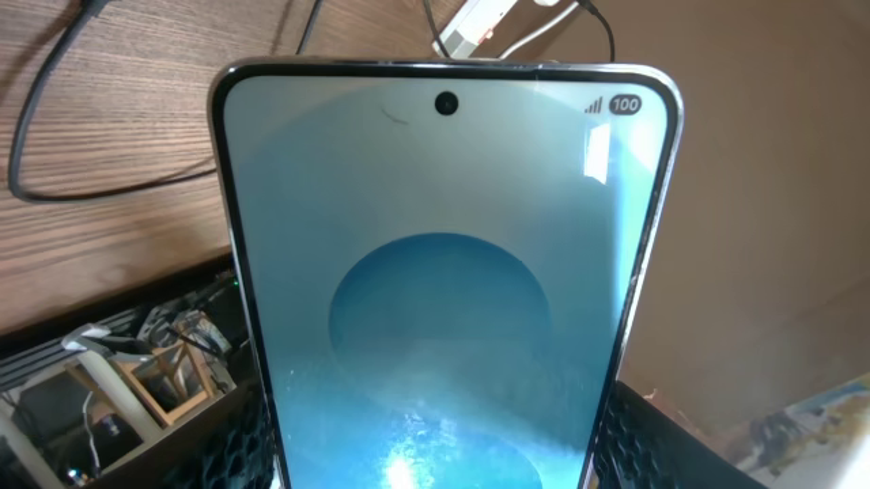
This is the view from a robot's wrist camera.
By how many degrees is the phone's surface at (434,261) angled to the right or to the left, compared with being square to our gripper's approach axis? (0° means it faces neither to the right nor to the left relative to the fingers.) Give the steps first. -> Normal (right, down, forward): [-0.01, 0.40, -0.92]
Fingers: [0.00, -0.44, 0.90]
Result: 0°
